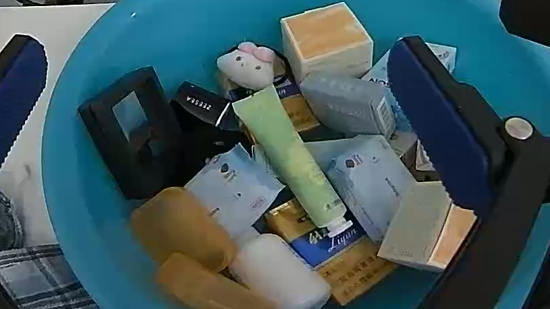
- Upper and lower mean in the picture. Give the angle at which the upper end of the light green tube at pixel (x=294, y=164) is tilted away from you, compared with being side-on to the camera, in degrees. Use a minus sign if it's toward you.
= 14
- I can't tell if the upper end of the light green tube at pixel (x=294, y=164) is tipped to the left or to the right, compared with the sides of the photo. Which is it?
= To the left
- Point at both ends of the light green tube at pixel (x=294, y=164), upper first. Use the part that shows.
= (x=250, y=93) and (x=340, y=232)
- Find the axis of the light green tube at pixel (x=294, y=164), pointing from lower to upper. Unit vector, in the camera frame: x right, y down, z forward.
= [-0.49, -0.83, 0.28]
